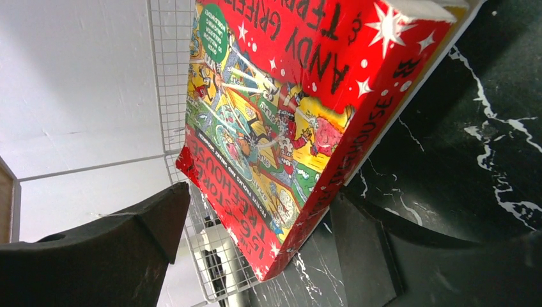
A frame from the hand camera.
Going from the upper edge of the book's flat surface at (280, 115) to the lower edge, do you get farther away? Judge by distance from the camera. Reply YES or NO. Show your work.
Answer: Normal (right, down, forward): [-0.81, 0.26, -0.53]
Result: YES
